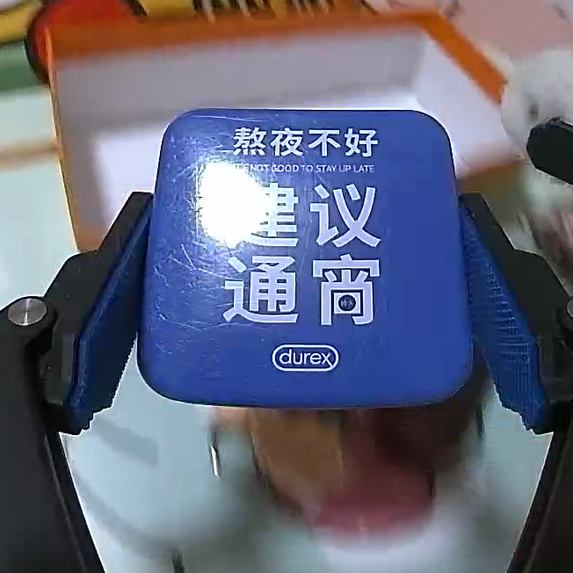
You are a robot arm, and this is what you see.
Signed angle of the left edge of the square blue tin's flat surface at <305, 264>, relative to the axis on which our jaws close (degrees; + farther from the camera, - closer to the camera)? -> -3
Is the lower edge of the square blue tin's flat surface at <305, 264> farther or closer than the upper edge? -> closer
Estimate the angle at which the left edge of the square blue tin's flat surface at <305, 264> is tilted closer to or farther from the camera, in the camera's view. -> 5° closer to the camera
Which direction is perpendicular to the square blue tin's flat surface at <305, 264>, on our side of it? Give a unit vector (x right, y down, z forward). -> (0.05, -0.24, -0.97)
